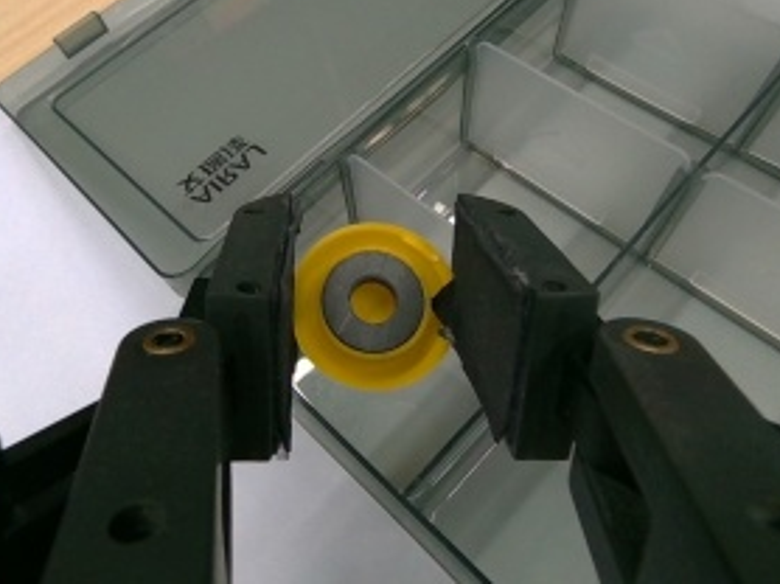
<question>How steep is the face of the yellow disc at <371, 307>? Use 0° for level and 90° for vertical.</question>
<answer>16 deg</answer>
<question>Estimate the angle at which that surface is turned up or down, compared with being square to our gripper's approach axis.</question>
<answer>up by 34 deg</answer>
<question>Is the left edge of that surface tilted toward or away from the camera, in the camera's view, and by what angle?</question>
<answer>toward the camera by 5 deg</answer>
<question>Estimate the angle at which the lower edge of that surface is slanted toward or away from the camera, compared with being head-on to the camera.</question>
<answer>toward the camera by 11 deg</answer>
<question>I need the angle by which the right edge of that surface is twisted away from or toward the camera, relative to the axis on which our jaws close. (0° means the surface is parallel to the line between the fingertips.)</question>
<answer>away from the camera by 2 deg</answer>
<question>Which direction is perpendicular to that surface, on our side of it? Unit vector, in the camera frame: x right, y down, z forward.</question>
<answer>x=0.12, y=-0.21, z=-0.97</answer>
